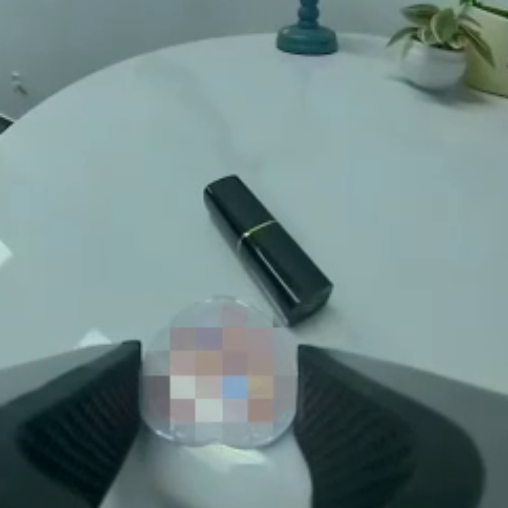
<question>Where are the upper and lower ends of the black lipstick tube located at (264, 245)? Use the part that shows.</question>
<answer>(215, 180) and (314, 312)</answer>
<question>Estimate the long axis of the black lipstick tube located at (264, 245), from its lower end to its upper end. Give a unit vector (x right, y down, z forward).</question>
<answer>(-0.51, -0.73, 0.46)</answer>
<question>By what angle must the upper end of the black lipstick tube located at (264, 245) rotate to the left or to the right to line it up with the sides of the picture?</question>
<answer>turn it 37 deg right</answer>
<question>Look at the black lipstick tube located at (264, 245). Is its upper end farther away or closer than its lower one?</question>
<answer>farther away</answer>
